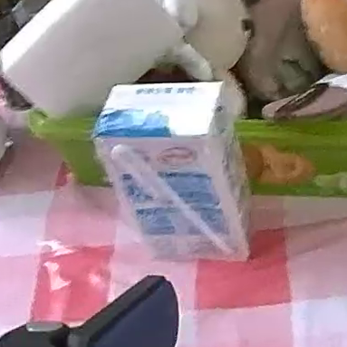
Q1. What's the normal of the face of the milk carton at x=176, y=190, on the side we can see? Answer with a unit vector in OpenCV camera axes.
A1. [-0.20, 0.73, -0.65]

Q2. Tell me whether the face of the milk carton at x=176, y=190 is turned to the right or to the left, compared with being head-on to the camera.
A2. To the left.

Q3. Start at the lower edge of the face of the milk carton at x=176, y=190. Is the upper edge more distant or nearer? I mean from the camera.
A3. Nearer.

